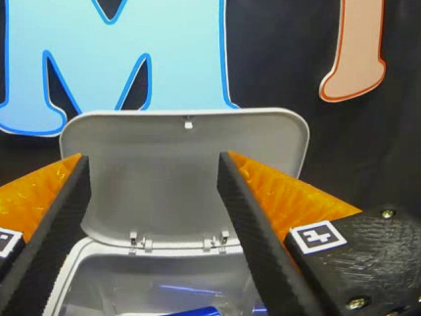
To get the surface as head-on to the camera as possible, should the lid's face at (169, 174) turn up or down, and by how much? Turn it up by 43 deg
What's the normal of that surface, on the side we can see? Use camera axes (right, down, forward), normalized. x=0.08, y=0.63, z=-0.77
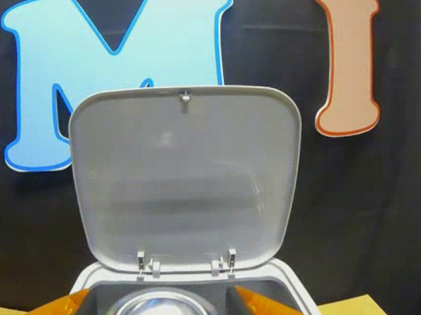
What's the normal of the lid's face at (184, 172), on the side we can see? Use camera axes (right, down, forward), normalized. x=0.07, y=0.35, z=-0.93
